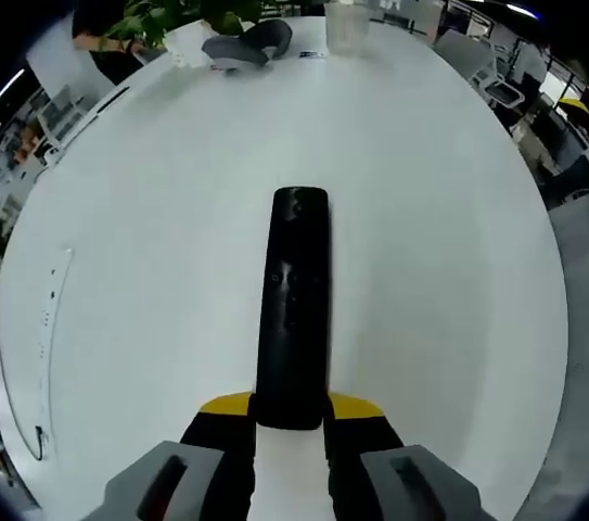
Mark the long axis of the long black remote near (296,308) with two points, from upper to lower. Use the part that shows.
(303,187) and (288,429)
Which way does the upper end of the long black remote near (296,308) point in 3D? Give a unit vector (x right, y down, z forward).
x=0.06, y=-0.95, z=0.31
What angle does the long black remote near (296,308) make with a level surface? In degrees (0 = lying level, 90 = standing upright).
3°
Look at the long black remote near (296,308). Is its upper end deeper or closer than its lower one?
Deeper
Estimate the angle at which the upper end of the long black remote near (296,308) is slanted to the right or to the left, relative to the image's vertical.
4° right
